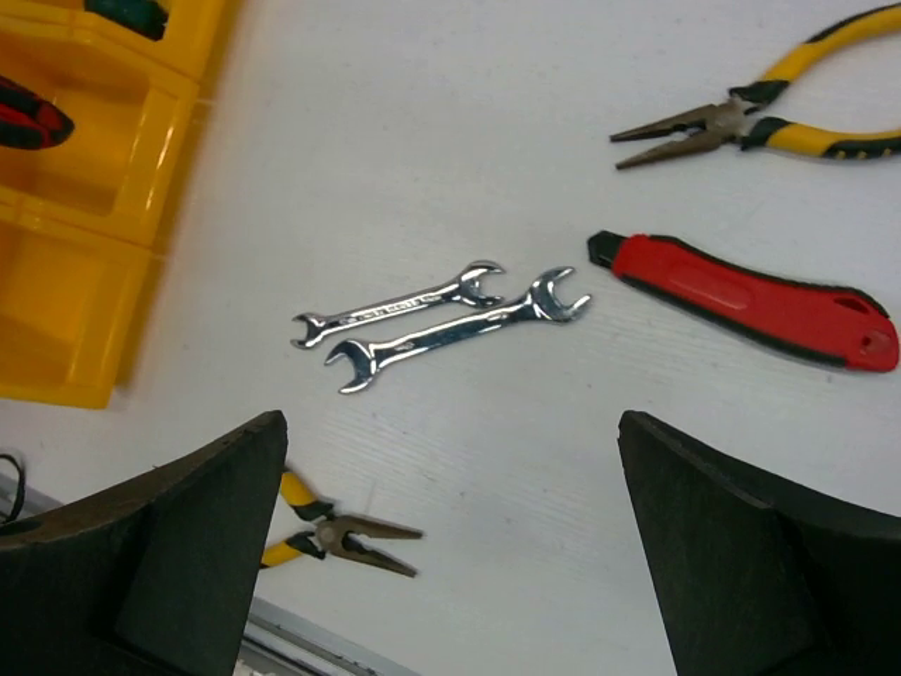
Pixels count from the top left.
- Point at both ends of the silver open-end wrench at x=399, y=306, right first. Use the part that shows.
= x=505, y=278 and x=289, y=335
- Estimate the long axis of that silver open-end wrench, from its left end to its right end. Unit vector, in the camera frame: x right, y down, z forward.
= [0.93, -0.23, -0.27]
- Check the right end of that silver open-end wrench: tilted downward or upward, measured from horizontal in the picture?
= Up
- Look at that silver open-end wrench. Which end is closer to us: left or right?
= Right
